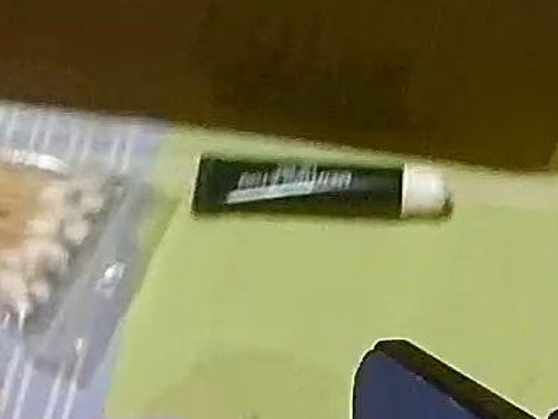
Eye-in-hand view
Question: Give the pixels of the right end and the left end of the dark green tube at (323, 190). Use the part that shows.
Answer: (452, 197) and (193, 183)

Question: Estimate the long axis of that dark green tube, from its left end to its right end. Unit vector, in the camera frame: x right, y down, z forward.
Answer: (0.99, 0.06, -0.11)

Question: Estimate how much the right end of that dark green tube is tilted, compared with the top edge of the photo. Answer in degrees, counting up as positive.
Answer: -3

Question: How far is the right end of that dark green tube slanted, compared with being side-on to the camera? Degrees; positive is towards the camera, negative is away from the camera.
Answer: 4

